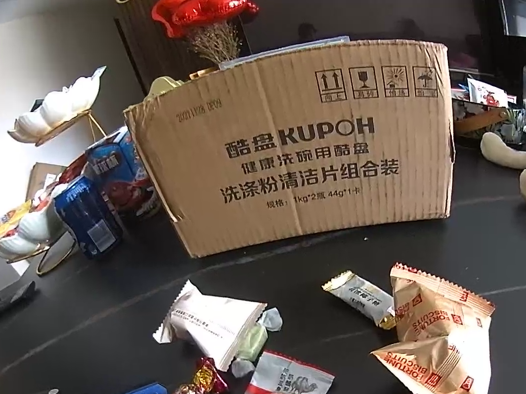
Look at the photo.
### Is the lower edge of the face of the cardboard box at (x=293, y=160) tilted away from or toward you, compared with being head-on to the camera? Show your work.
Normal (right, down, forward): x=-0.08, y=0.44, z=-0.90
Result: Away from me

